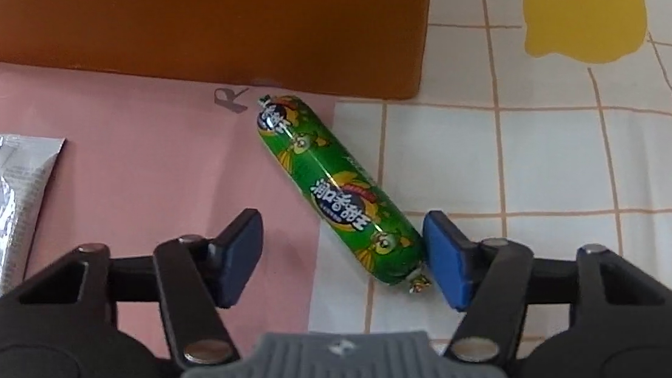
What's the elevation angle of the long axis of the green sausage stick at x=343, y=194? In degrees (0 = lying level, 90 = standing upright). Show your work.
Ends: upper x=265, y=95; lower x=422, y=290
Axis, lower to upper (right, down, forward): x=-0.59, y=-0.74, z=0.33
Up: x=-0.07, y=-0.37, z=-0.93
Result: 1°

